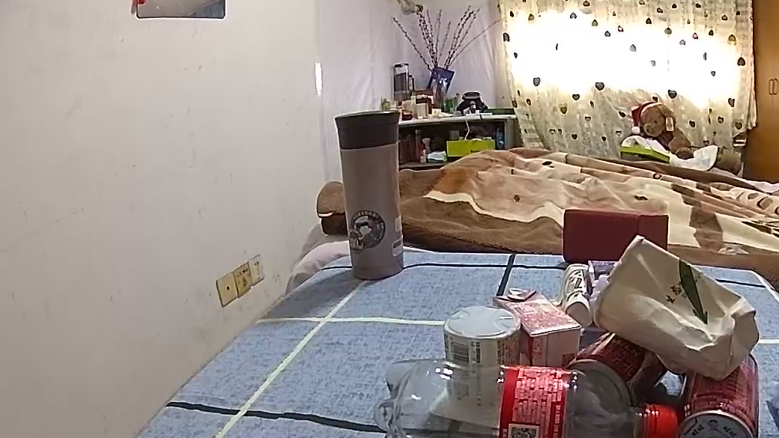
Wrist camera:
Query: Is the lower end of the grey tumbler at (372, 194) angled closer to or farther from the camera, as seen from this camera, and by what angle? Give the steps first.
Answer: Ends: lower (380, 278); upper (367, 111)
Axis, upper to lower (right, down, forward): (0.09, 0.98, 0.20)
Result: Farther from the camera by 9 deg
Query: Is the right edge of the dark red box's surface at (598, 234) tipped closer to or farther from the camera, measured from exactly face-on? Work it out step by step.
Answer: Normal (right, down, forward): (-0.79, 0.10, -0.60)
Result: Closer to the camera
